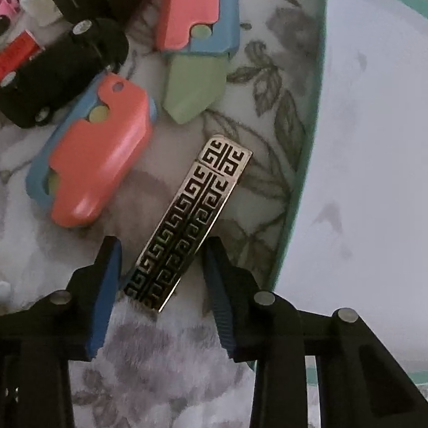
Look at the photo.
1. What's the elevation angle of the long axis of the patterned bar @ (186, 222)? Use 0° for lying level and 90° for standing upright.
0 degrees
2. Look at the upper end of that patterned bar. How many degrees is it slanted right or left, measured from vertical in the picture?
right by 30 degrees
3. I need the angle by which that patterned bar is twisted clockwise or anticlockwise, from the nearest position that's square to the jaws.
clockwise by 32 degrees
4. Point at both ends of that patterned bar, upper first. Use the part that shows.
(232, 140) and (138, 301)
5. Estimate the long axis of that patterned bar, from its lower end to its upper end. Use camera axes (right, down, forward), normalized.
[0.49, -0.87, 0.07]
